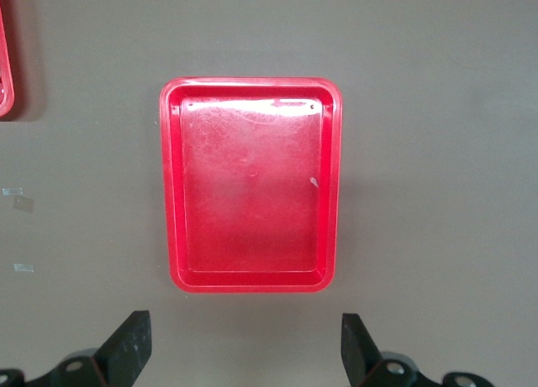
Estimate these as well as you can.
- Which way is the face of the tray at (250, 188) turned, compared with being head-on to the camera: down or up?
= down
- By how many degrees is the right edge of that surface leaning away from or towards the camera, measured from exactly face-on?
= towards by 3 degrees
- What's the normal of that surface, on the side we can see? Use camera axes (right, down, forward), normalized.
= (0.00, 0.18, -0.98)
